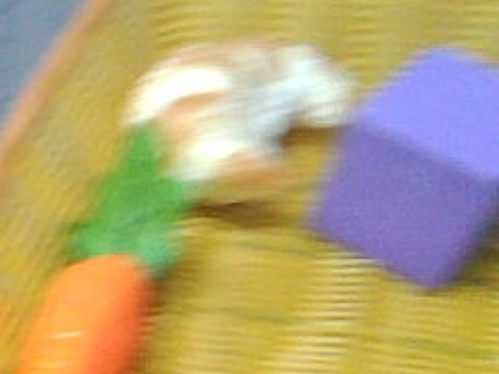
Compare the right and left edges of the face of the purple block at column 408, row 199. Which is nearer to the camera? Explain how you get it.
Normal (right, down, forward): (-0.54, 0.46, -0.70)
Result: The right edge.

